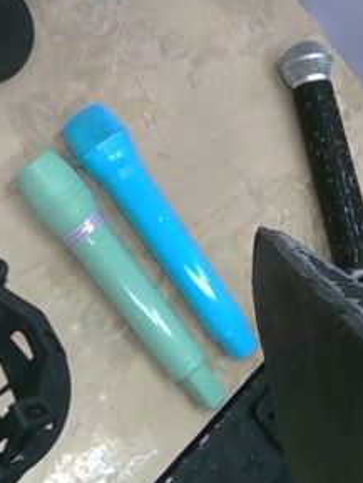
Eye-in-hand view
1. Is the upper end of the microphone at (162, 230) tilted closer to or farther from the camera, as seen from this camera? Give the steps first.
Ends: upper (80, 111); lower (248, 355)
Axis, lower to upper (right, down, forward): x=-0.56, y=-0.81, z=-0.20
Result: closer
